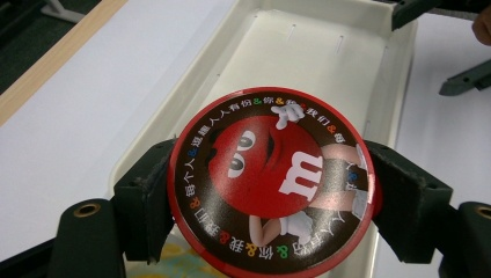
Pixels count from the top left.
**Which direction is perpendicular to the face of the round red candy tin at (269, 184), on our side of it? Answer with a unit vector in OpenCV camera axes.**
[-0.01, -0.41, -0.91]

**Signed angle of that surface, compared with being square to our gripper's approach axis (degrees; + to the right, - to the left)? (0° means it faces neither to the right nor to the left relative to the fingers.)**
-1

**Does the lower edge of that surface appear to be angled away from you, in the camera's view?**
No

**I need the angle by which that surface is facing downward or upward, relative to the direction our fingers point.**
Up by 42 degrees

